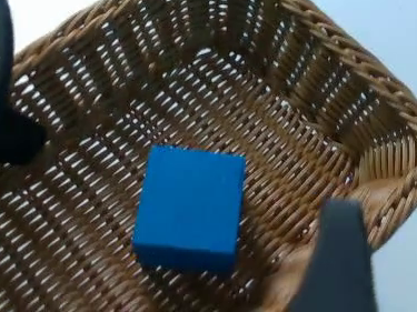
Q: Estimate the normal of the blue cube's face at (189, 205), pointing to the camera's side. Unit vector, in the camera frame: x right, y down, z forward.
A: x=0.05, y=-0.40, z=-0.91
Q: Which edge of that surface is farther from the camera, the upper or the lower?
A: upper
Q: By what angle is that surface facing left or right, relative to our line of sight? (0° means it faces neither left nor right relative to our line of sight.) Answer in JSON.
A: {"direction": "right", "degrees": 2}
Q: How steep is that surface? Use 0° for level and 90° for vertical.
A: 2°
